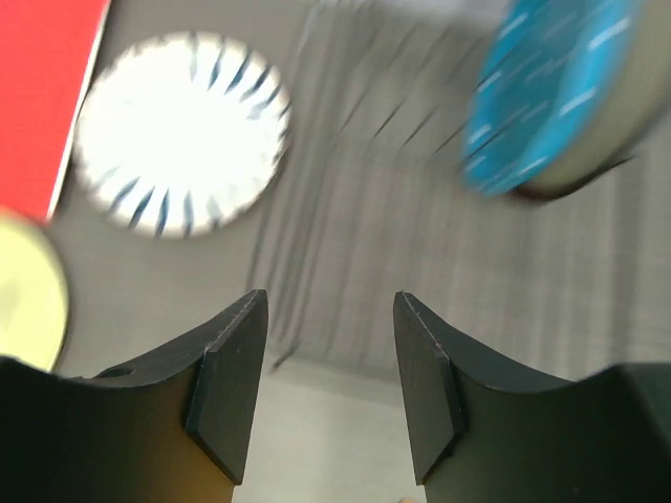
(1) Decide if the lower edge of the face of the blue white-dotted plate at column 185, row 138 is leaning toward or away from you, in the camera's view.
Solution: toward
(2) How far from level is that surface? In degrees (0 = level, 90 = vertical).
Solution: 2°
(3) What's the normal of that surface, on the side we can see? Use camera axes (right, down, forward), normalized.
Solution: x=0.05, y=-0.24, z=-0.97
